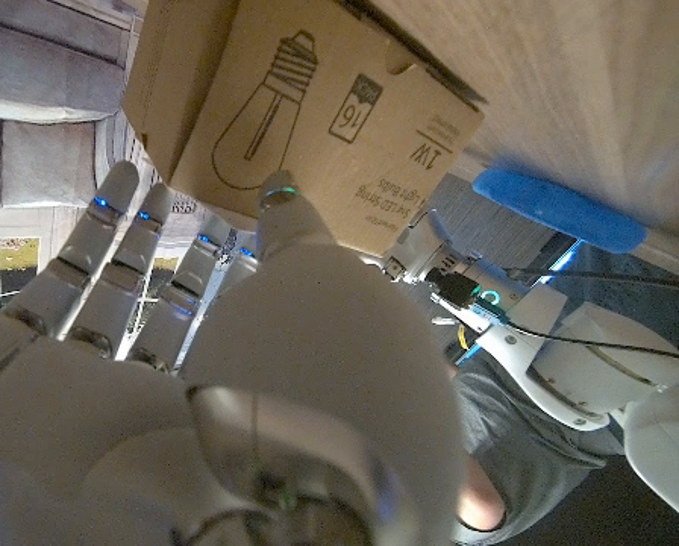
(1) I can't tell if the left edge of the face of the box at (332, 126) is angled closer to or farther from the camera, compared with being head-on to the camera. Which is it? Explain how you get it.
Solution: Normal (right, down, forward): [0.56, 0.59, -0.58]
Result: closer
